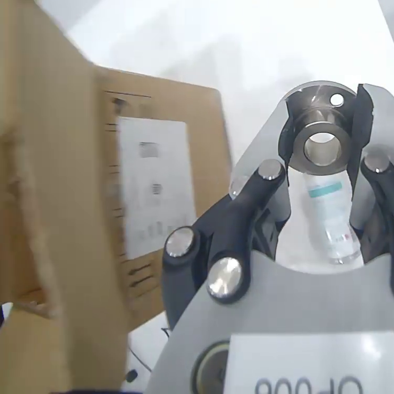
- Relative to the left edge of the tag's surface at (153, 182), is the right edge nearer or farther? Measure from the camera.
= Farther
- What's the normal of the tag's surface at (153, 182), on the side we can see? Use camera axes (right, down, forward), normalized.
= [0.69, -0.10, -0.72]
